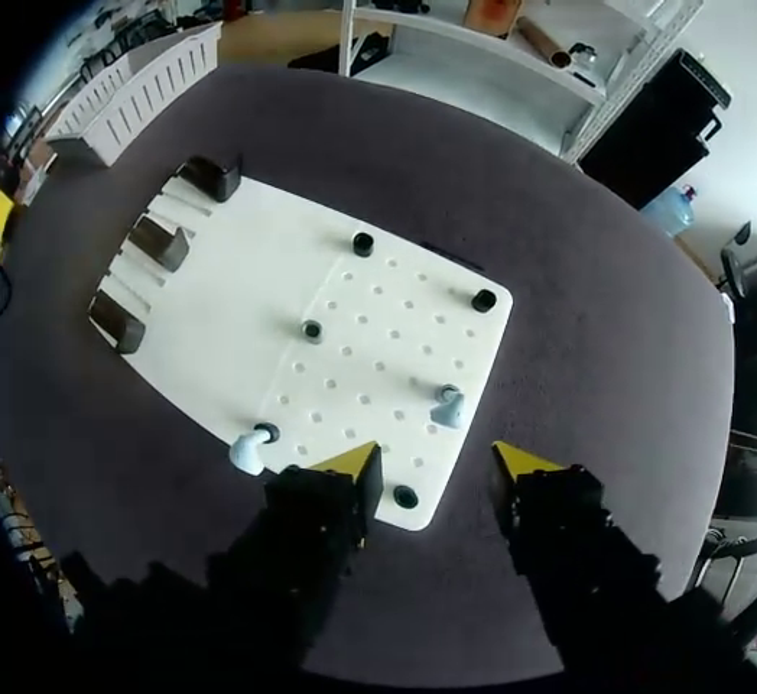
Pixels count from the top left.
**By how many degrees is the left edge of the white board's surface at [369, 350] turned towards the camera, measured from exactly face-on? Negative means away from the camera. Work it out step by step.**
Normal (right, down, forward): (0.05, -0.21, -0.98)
Result: 1

